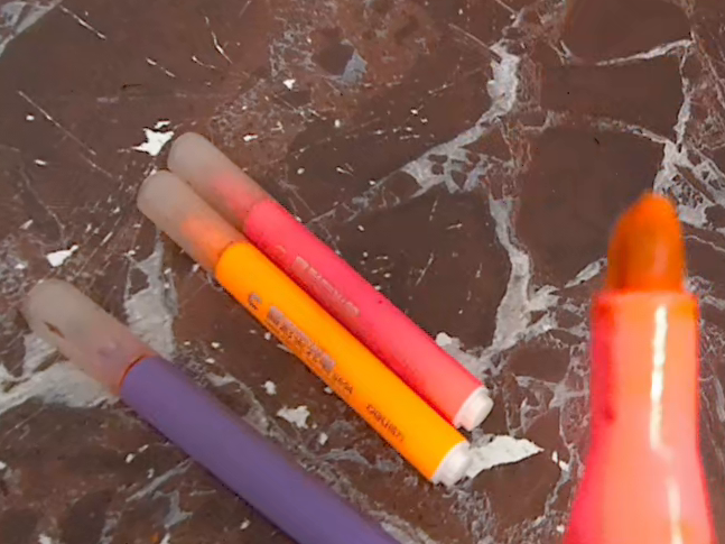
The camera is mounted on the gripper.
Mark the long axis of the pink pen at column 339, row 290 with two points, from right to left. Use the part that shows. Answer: column 483, row 421 and column 173, row 140
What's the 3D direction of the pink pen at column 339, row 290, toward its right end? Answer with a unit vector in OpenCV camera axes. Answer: x=0.68, y=0.60, z=-0.41
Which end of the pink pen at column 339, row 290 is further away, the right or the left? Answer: the left end
